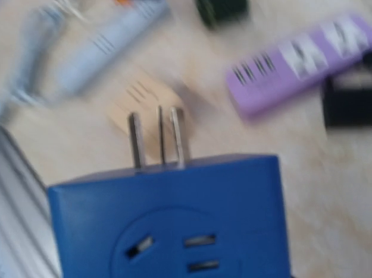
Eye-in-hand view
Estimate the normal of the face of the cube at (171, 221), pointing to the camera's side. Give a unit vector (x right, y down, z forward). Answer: [0.05, -0.10, -0.99]
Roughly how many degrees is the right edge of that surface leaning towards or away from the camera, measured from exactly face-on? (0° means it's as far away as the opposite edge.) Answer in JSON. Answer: {"direction": "none", "degrees": 0}
